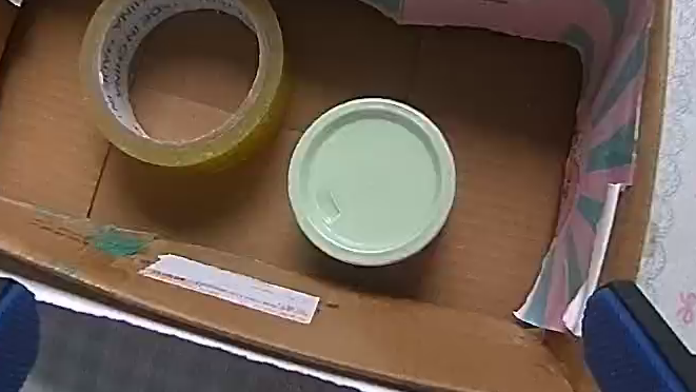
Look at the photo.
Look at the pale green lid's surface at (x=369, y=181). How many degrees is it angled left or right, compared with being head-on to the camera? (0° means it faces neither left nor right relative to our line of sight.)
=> 6° left
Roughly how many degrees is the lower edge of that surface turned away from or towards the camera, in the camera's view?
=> 6° towards the camera
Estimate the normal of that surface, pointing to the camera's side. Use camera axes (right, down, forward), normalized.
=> x=-0.14, y=-0.08, z=-0.99
